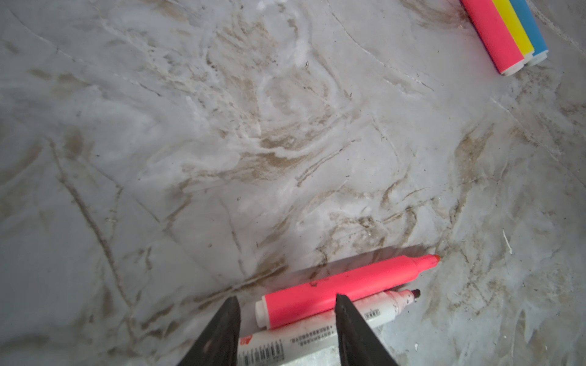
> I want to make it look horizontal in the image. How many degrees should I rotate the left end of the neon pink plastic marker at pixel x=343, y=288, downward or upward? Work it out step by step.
Ends: left x=256, y=317; right x=439, y=256
Result: turn it 18 deg up
